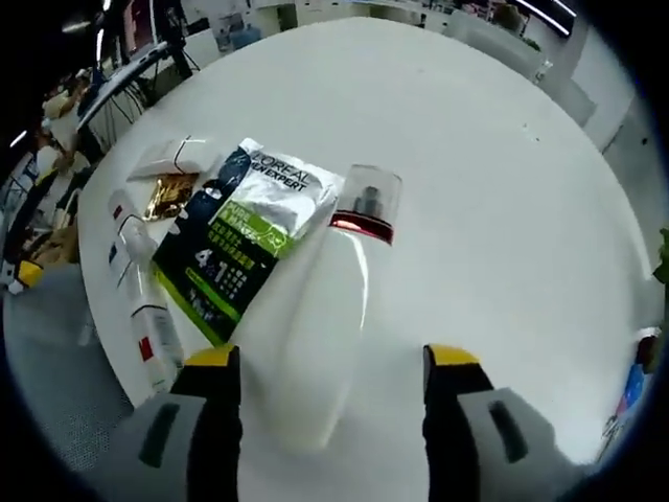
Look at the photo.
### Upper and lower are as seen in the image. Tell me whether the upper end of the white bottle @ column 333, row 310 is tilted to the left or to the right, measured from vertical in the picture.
right

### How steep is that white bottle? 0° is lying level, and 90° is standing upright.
2 degrees

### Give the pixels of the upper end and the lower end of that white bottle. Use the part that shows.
column 374, row 167 and column 287, row 448

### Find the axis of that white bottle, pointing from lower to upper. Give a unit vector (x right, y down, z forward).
x=0.29, y=-0.91, z=0.29

